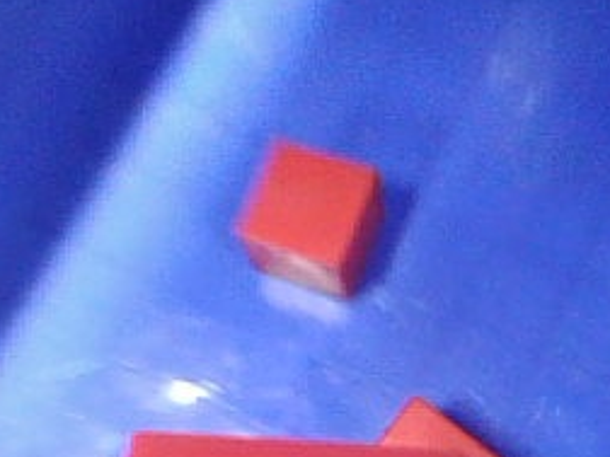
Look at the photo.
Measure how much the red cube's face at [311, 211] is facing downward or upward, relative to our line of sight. 23 degrees up.
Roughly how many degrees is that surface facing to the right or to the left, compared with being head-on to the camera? 10 degrees left.
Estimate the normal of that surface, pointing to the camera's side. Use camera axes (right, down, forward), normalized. [-0.17, -0.38, -0.91]
